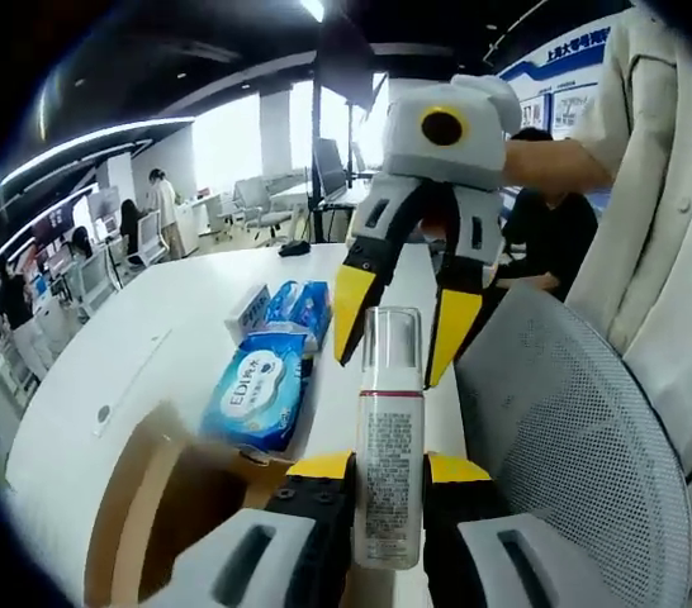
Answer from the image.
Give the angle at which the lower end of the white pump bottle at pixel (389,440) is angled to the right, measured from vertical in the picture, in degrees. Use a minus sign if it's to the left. -2
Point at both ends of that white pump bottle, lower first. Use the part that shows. (385,570) and (393,306)
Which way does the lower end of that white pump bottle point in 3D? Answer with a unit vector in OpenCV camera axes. [-0.10, 0.86, -0.50]
